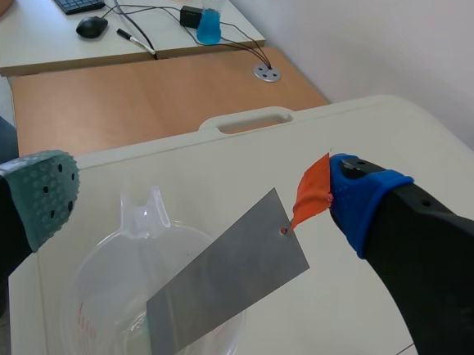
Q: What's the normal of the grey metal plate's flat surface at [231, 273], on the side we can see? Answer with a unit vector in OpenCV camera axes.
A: (-0.71, -0.14, -0.69)
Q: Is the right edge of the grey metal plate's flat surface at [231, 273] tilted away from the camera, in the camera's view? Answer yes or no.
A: no
